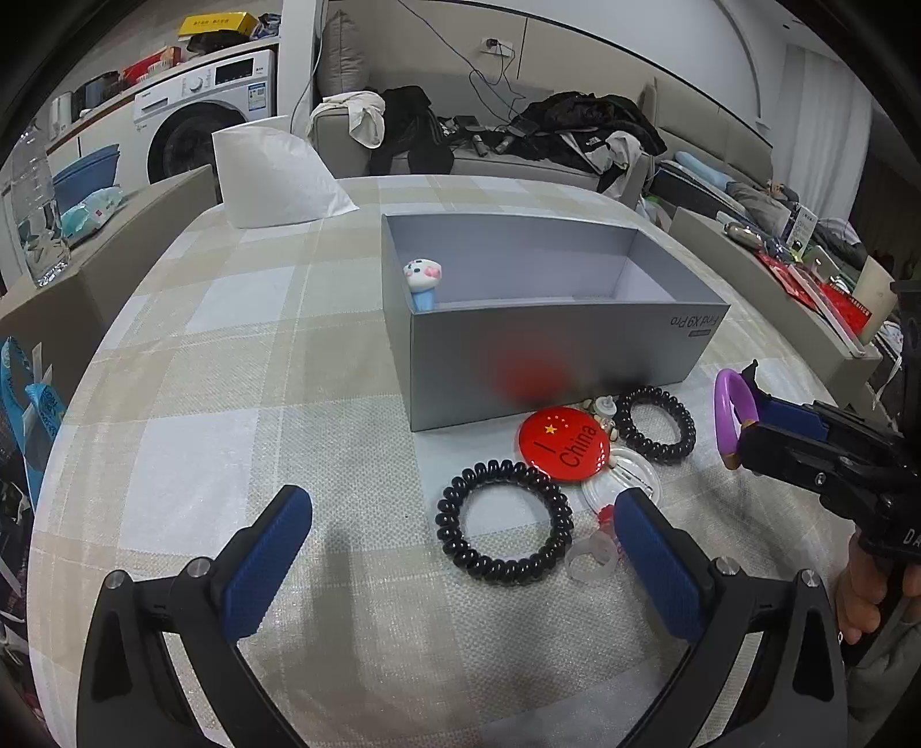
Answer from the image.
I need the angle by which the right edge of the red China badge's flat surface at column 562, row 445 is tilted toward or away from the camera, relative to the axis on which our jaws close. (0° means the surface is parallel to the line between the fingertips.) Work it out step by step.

Normal (right, down, forward): [-0.04, -0.74, -0.67]
Line between the fingertips: [1.00, 0.01, 0.01]
Result: toward by 3°

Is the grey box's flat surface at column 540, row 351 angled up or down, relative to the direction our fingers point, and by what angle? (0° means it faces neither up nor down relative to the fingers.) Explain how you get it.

Normal (right, down, forward): [0.28, 0.69, -0.66]
Fingers: [-0.01, -0.22, 0.98]
Result: down by 34°

